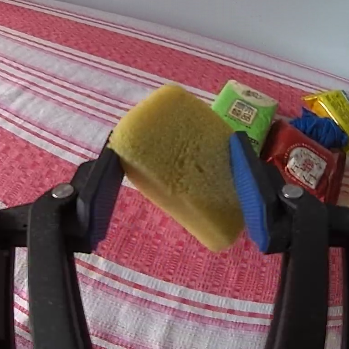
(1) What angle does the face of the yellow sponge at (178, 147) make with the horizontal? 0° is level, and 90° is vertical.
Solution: 15 degrees
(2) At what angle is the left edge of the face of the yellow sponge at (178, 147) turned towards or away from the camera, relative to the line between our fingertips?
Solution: towards by 15 degrees
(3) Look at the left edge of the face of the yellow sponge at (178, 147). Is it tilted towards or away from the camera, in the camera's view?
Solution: towards
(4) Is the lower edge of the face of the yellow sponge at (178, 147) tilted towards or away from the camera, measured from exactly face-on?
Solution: towards
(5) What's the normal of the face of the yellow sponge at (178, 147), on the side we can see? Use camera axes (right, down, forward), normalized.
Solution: [0.25, -0.27, -0.93]
